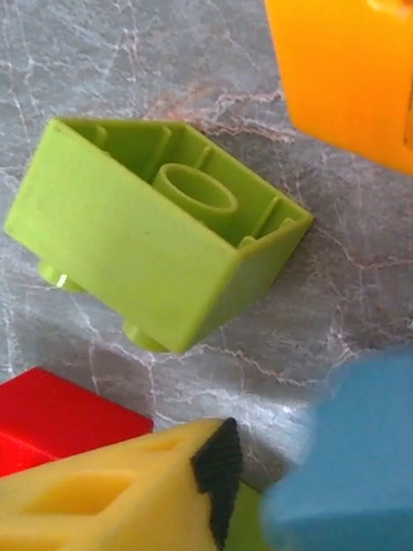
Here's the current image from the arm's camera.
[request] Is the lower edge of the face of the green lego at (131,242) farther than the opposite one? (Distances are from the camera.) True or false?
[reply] true
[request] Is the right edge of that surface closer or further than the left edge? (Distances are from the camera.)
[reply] closer
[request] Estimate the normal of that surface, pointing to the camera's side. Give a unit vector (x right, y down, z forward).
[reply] [-0.50, 0.28, -0.82]
